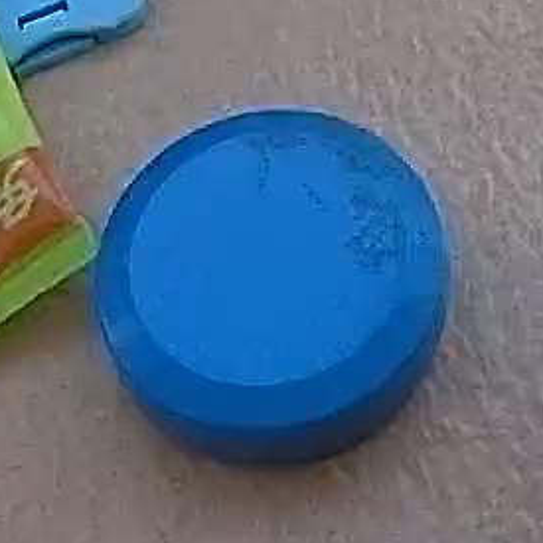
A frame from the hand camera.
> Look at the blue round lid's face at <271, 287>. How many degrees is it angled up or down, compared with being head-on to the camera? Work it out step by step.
Normal (right, down, forward): [-0.08, -0.50, -0.86]
Result: Up by 29°
